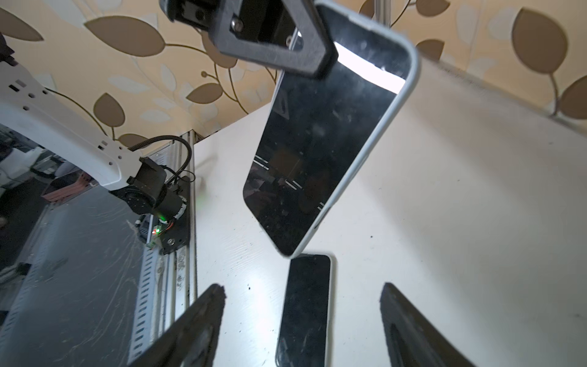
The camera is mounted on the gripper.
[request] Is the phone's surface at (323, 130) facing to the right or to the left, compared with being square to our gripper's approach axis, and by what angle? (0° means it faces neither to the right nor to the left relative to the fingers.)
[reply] 40° to the left
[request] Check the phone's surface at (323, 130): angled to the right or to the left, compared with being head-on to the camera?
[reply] To the left
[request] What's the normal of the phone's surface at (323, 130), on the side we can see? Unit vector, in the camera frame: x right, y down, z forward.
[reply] [-0.65, 0.21, -0.73]
